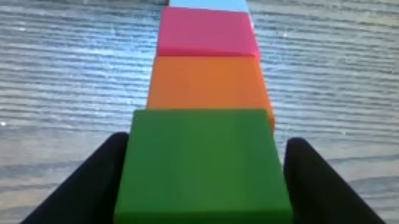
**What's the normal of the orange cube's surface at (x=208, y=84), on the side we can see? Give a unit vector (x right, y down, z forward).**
[0.01, -0.81, -0.58]

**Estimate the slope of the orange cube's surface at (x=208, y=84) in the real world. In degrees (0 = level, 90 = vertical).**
87 degrees.

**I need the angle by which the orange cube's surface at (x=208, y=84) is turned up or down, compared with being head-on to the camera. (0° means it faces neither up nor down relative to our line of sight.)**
Up by 57 degrees.

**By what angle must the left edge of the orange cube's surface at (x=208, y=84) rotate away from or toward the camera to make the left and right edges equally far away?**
Turn it away from the camera by 2 degrees.

